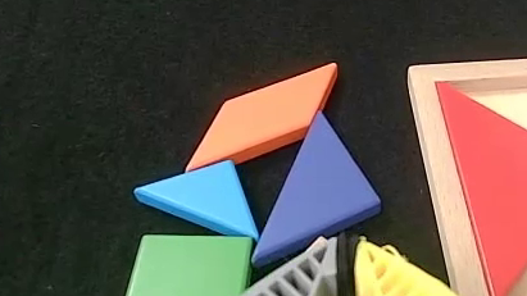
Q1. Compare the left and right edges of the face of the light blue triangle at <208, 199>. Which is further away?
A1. left

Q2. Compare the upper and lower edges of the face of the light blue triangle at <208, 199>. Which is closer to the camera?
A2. lower

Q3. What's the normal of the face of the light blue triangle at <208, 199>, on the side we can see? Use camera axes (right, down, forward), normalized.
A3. [-0.13, -0.58, -0.81]

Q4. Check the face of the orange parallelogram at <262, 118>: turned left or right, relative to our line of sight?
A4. left

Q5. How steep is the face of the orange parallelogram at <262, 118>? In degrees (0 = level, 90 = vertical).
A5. 5 deg

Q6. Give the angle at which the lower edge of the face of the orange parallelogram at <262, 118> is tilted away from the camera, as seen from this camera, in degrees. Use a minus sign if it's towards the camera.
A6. -43

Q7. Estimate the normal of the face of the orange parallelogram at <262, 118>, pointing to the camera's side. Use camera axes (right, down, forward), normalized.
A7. [-0.15, -0.64, -0.75]

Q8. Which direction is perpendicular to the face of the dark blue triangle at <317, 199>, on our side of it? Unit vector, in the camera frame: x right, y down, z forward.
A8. [-0.11, -0.57, -0.81]

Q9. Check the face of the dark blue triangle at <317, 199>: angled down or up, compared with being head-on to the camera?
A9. up

